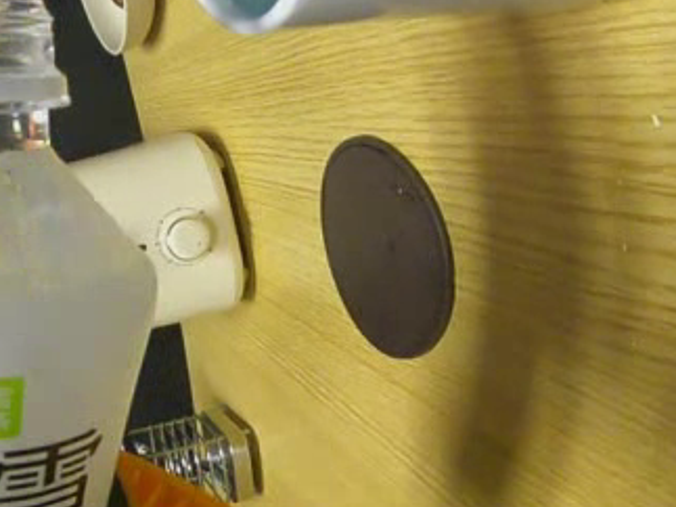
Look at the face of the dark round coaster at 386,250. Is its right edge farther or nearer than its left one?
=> nearer
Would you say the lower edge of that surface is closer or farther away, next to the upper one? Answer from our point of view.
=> farther away
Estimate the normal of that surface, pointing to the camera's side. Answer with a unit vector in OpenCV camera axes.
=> x=-0.85, y=0.24, z=-0.48
